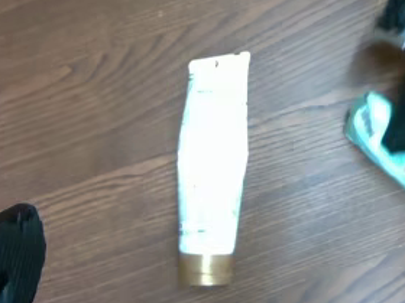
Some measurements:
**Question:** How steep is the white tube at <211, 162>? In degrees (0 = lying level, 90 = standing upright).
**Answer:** 7 deg

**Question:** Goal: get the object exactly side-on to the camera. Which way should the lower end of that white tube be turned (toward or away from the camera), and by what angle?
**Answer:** turn it 12 deg away from the camera

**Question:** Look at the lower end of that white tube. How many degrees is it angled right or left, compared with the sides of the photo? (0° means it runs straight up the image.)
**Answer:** 4 deg left

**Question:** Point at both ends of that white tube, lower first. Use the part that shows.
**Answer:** <203, 285> and <219, 50>

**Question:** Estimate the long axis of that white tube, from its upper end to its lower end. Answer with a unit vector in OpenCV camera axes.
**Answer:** x=-0.06, y=0.97, z=-0.22

